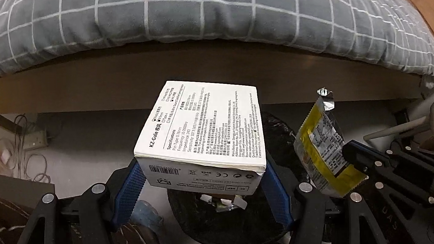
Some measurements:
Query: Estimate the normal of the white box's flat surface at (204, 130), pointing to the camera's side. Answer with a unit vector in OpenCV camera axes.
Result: (0.05, -0.69, -0.72)
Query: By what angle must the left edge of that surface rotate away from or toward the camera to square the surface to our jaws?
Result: turn it 1° toward the camera
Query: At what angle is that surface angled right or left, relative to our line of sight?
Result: 0°
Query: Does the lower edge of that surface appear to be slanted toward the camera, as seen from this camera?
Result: yes
